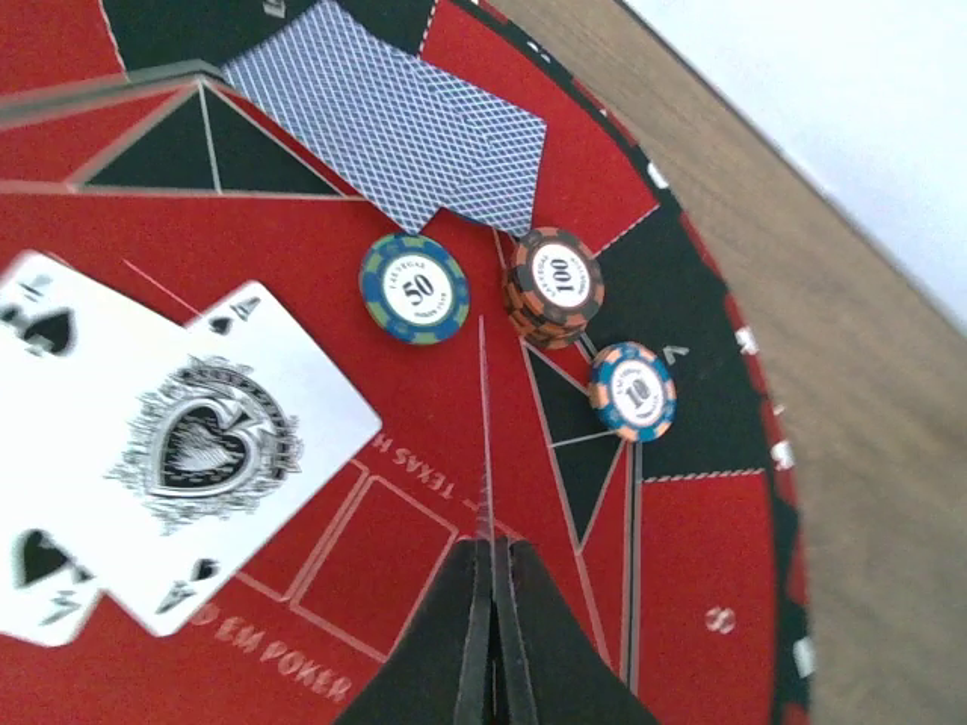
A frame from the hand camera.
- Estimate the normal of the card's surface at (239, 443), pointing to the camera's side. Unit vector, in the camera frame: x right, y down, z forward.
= [0.49, -0.24, -0.84]
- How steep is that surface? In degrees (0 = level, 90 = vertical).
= 1 degree.
